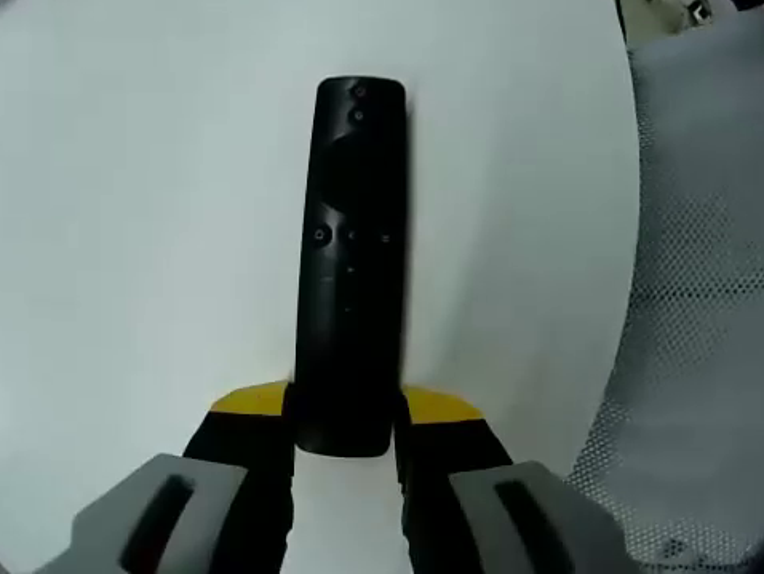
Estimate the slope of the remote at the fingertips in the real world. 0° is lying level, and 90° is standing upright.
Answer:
2°
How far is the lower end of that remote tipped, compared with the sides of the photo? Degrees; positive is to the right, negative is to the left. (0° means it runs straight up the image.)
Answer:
-2
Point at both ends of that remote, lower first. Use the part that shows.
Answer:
(346, 457) and (359, 76)
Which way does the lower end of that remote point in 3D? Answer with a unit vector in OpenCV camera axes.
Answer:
x=-0.03, y=1.00, z=0.05
